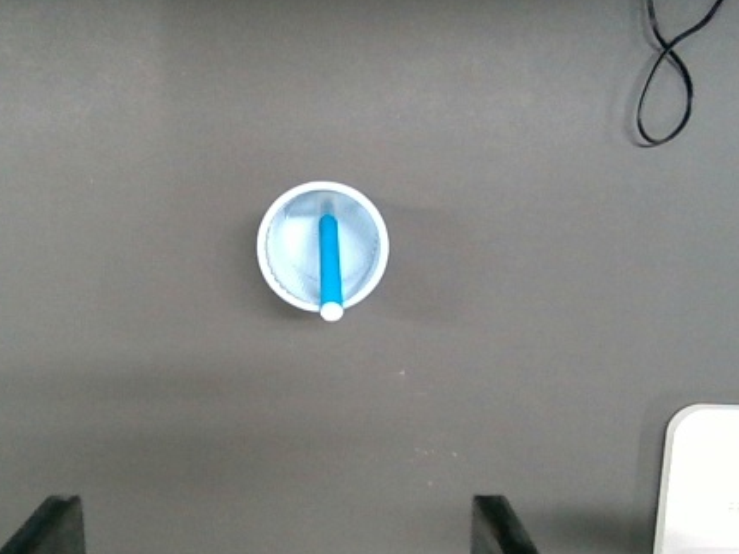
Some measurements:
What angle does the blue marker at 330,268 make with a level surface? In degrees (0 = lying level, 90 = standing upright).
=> 52°
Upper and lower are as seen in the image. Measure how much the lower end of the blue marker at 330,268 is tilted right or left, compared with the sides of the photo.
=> right by 3°
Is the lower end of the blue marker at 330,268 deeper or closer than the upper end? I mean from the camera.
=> closer
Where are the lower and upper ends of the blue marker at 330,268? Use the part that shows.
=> 333,321 and 327,215
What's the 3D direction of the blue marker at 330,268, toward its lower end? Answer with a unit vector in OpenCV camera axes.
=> [0.08, 0.72, -0.69]
